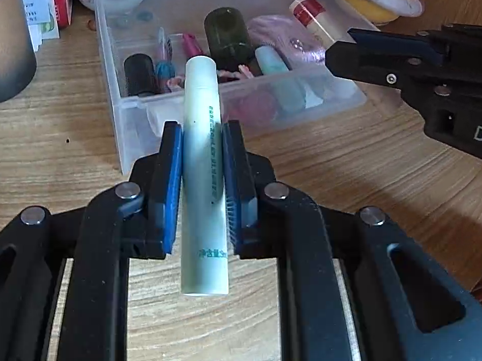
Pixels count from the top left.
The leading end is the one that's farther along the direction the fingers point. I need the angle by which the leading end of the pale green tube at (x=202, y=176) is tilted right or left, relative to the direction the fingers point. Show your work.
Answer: Ends: upper (x=200, y=56); lower (x=204, y=295)
Axis, lower to upper (right, down, forward): (-0.07, -0.95, 0.29)
Fingers: (-0.11, -0.62, 0.77)
Result: Left by 1°
